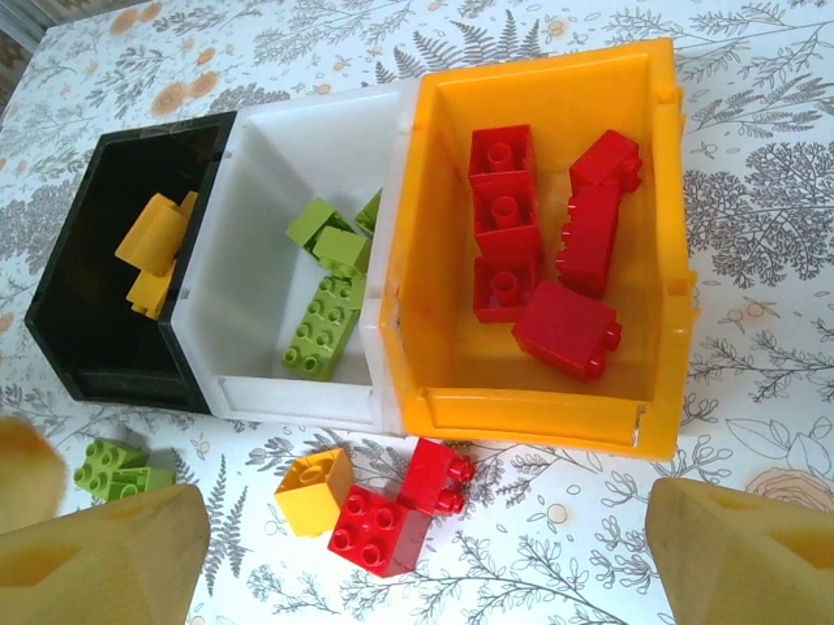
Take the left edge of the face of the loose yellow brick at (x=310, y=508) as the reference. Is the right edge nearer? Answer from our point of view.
yes

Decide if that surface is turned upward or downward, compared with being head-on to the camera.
downward

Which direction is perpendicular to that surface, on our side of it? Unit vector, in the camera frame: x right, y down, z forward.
(-0.16, 0.31, -0.94)

